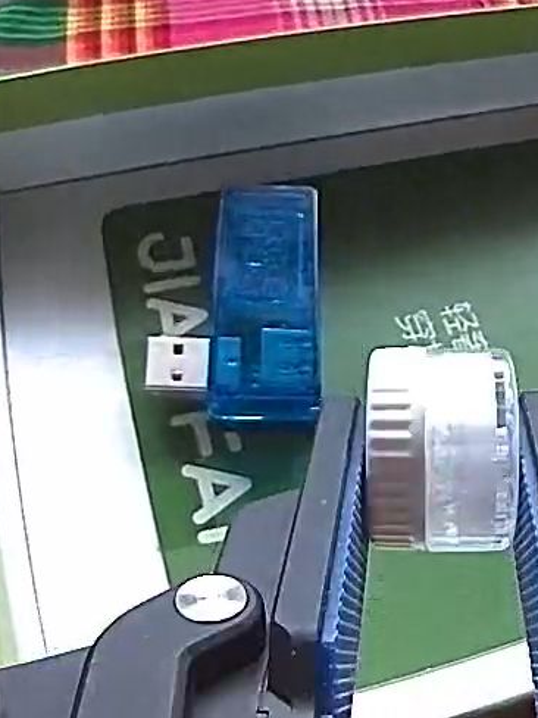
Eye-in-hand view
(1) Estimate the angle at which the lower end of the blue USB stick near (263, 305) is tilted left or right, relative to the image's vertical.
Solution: 0°
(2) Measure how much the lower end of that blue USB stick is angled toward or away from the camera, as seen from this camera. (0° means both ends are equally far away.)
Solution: 31° toward the camera
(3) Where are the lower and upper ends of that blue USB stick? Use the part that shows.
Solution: (264, 426) and (263, 184)
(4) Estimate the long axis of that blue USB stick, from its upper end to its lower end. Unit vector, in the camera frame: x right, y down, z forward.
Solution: x=0.01, y=0.89, z=-0.46
